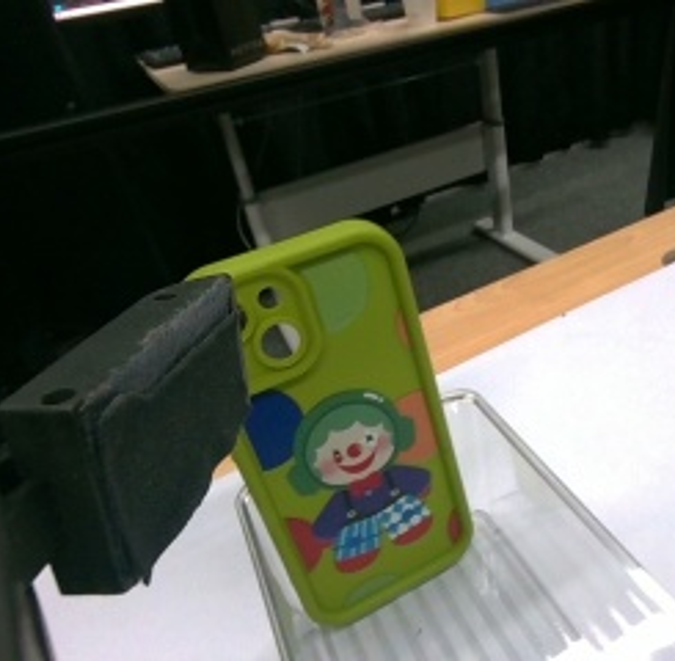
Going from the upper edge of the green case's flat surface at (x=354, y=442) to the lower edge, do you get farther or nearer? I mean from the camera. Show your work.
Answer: Normal (right, down, forward): [0.27, 0.30, -0.91]
Result: Farther.
